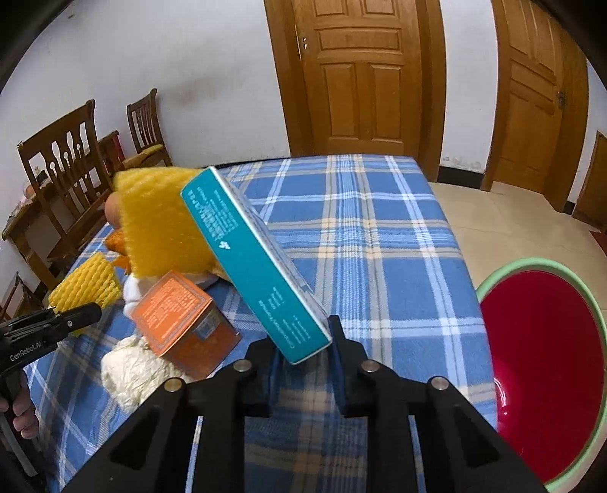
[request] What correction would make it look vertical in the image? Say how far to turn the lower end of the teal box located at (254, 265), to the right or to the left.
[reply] Turn it left by 33 deg.
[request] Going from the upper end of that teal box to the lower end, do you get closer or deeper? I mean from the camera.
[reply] Closer.
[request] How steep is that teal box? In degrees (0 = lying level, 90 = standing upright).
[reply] 39 deg.
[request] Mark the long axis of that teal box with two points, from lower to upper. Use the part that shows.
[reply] (316, 354) and (198, 173)
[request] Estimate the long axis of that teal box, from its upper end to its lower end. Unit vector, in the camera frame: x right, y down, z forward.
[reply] x=0.56, y=0.83, z=-0.08
